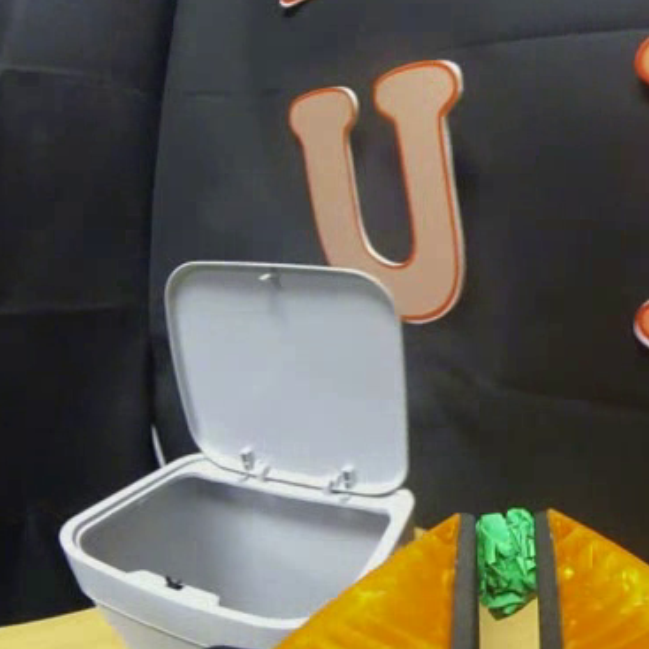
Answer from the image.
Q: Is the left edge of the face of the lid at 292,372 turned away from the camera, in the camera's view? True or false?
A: True
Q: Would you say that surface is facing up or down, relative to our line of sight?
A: Down
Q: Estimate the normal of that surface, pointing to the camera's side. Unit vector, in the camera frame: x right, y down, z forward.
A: x=-0.36, y=0.22, z=-0.91
